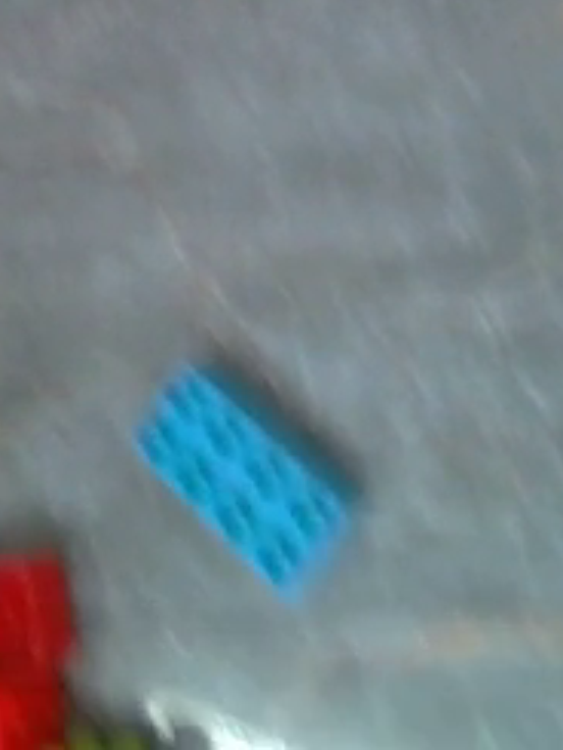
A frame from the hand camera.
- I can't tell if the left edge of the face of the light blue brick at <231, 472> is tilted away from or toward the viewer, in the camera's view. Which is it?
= Away
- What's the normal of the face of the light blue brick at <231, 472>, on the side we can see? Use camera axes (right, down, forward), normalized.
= [-0.36, 0.00, -0.93]
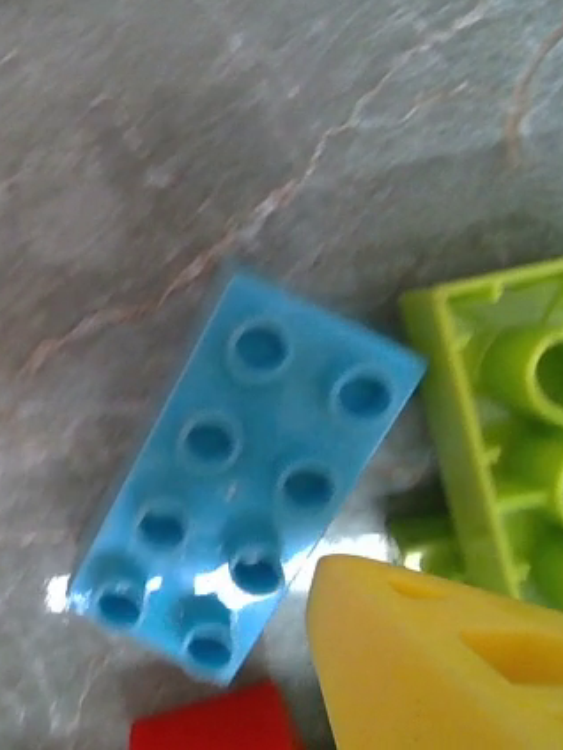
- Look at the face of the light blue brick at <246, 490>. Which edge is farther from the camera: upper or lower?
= Lower
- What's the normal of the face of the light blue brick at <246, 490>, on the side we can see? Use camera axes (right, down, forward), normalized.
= [0.12, 0.29, -0.95]
